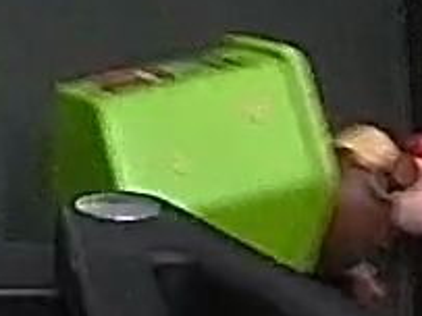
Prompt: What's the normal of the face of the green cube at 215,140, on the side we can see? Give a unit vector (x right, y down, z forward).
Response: x=0.32, y=-0.33, z=-0.89

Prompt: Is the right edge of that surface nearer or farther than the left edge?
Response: Farther

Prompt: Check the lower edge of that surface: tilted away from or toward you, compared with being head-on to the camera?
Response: Toward

